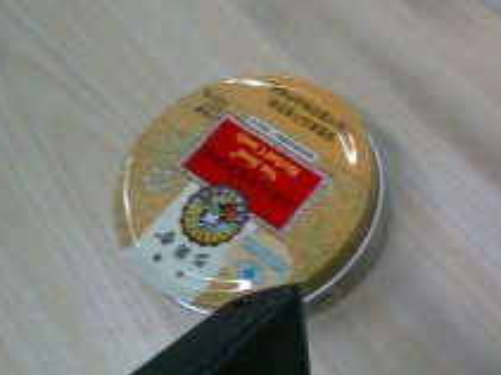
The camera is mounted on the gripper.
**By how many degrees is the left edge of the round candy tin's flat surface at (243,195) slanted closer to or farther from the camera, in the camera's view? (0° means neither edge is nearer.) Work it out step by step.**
Normal (right, down, forward): x=-0.42, y=-0.45, z=-0.79
Result: 29 deg farther

